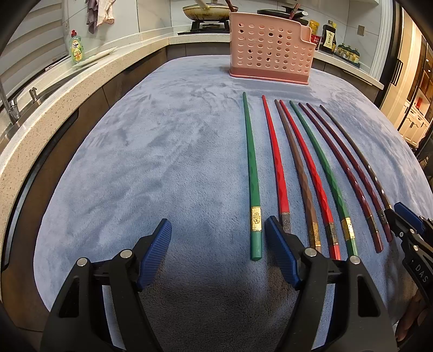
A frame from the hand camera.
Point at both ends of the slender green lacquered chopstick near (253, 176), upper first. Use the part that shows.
(243, 92) and (256, 260)

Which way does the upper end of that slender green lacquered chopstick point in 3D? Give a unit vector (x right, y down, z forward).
x=0.08, y=-0.79, z=0.61

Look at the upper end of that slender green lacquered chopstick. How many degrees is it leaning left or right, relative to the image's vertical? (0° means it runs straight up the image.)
4° left

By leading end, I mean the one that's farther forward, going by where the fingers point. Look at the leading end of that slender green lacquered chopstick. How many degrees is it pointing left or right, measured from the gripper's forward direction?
5° right

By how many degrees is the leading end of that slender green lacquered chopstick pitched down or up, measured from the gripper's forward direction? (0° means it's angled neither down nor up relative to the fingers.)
37° up

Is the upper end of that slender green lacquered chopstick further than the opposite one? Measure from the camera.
yep

